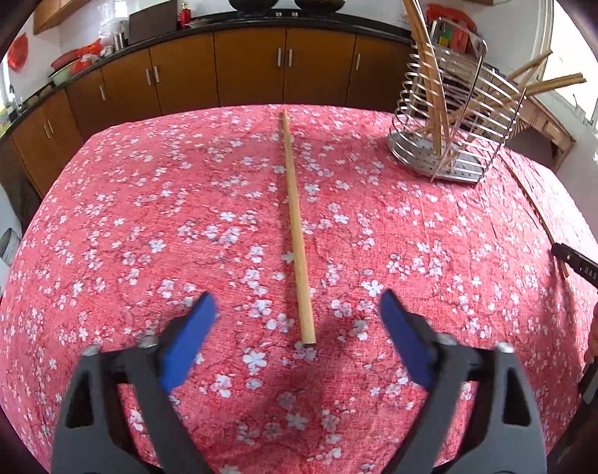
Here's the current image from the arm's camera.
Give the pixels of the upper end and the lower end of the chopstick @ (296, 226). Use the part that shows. (284, 109) and (309, 344)
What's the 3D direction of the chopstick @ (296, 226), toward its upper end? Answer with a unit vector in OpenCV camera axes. (-0.09, -0.80, 0.60)
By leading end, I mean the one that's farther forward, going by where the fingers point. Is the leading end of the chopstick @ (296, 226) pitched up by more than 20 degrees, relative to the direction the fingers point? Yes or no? Yes.
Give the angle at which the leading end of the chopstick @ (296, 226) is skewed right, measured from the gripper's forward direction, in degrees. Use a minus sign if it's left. -6
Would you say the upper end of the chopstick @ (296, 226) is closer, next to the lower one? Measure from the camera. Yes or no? No.
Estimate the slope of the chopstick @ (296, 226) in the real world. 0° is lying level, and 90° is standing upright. 1 degree.
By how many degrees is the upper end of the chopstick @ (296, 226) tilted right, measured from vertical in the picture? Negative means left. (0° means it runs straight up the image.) -6
